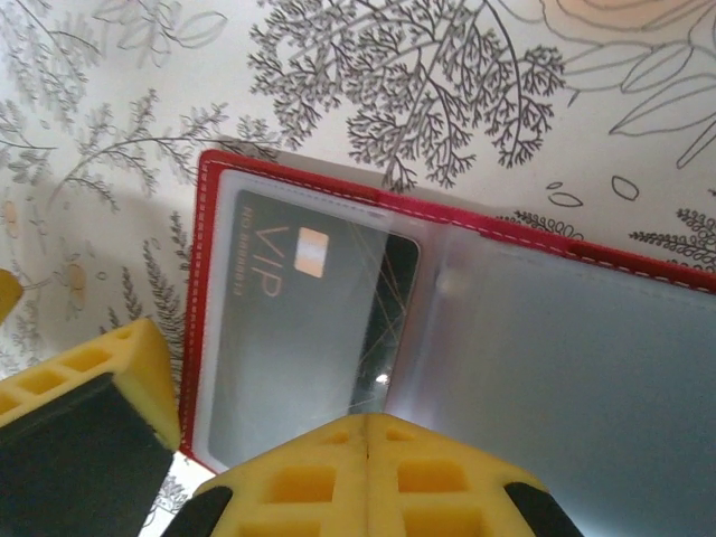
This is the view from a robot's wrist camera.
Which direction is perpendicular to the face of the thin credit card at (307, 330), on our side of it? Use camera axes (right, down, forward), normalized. x=-0.52, y=0.15, z=-0.84
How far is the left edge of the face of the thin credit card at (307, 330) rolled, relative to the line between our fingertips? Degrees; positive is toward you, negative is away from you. -31
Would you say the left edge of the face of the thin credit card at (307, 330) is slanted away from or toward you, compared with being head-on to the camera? away from me
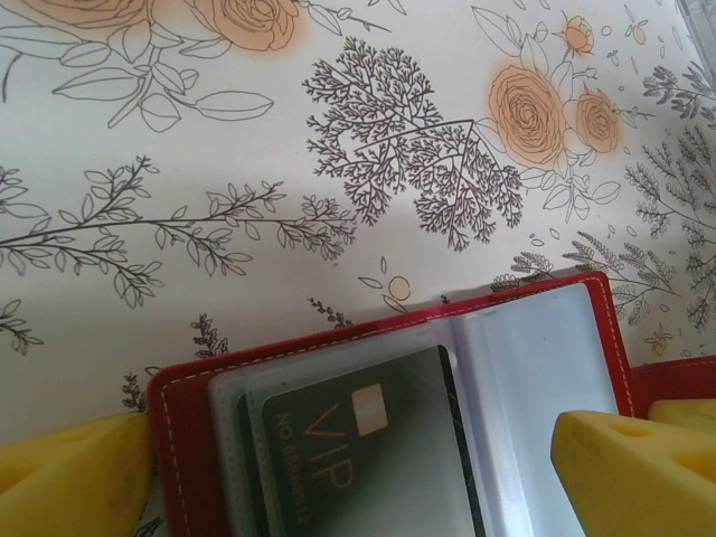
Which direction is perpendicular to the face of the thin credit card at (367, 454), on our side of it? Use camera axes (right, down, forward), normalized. x=0.43, y=-0.17, z=-0.88
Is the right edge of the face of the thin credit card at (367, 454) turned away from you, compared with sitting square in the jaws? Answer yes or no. yes
